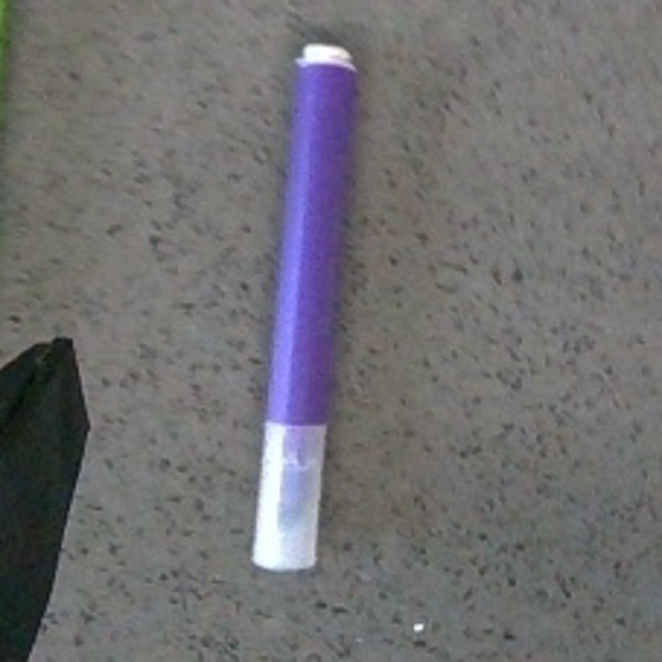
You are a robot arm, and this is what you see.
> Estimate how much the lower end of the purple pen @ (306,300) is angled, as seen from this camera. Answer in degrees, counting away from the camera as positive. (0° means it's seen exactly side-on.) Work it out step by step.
Ends: lower (283,570); upper (329,45)
Axis, upper to lower (right, down, forward): (-0.08, 1.00, -0.01)
Result: -2
